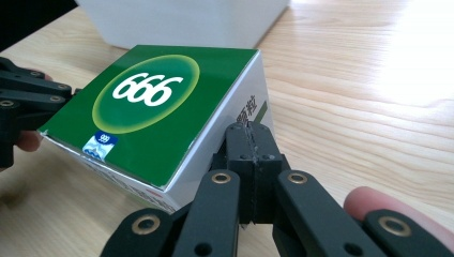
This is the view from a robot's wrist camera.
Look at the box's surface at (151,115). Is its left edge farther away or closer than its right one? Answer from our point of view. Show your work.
Normal (right, down, forward): x=-0.21, y=-0.61, z=-0.76
Result: farther away
